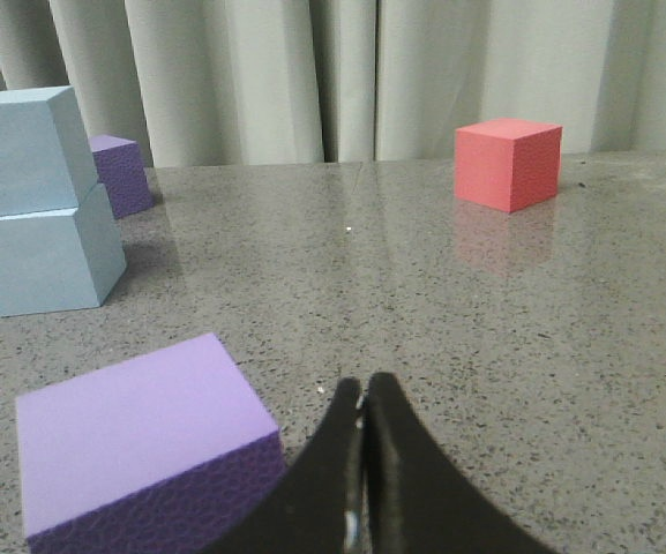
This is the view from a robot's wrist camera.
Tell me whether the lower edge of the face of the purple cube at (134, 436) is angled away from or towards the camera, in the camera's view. Towards
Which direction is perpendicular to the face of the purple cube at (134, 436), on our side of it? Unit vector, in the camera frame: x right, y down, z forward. x=-0.08, y=-0.89, z=-0.45
